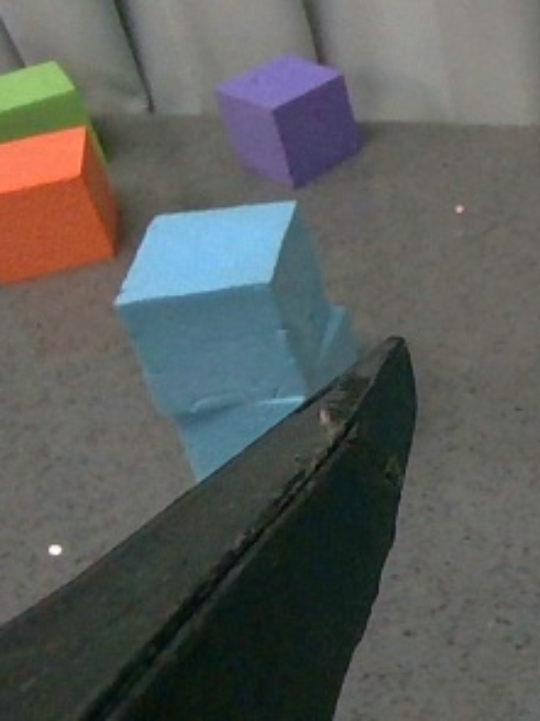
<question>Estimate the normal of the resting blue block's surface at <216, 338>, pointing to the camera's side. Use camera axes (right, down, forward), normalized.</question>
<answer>(-0.20, 0.65, -0.73)</answer>
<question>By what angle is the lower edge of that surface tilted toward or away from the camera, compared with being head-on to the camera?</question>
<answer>away by 41 deg</answer>
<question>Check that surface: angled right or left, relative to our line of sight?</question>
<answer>left</answer>
